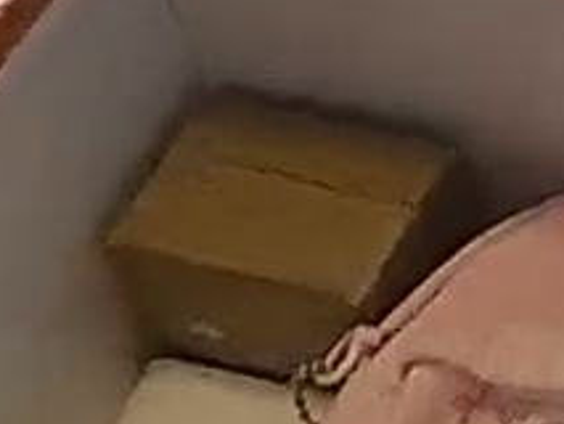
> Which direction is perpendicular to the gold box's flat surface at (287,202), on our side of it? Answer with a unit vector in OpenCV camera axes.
(-0.24, -0.65, -0.72)
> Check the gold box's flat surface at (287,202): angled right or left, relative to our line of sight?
left
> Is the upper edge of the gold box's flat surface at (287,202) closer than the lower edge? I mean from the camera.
no
